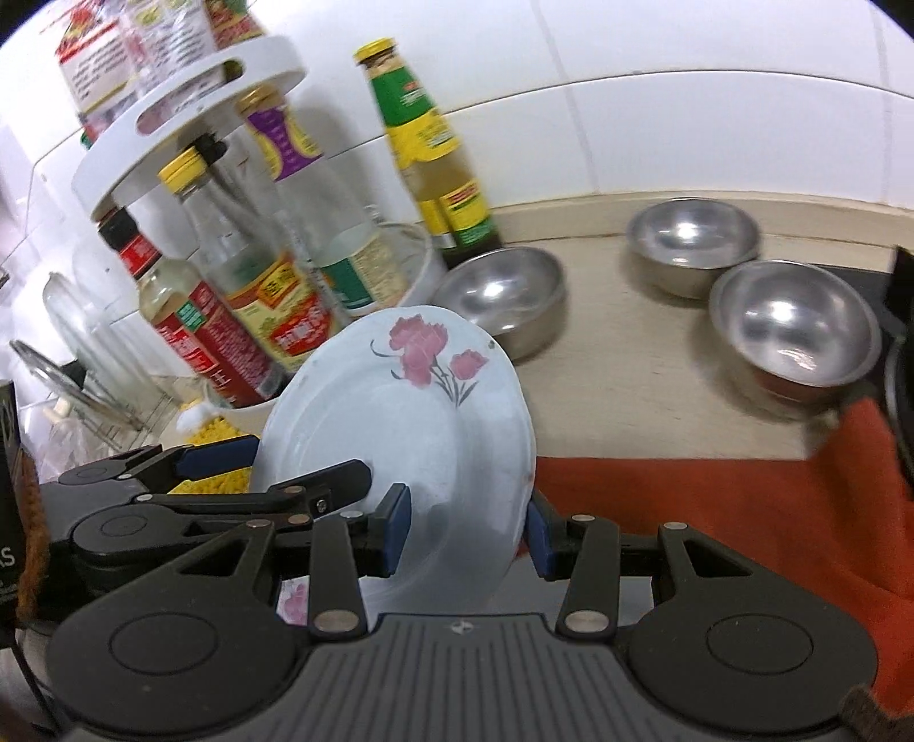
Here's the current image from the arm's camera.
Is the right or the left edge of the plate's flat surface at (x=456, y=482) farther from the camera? The left edge.
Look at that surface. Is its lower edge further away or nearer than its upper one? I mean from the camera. Nearer.
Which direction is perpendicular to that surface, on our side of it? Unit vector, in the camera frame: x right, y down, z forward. x=-0.63, y=-0.37, z=-0.68
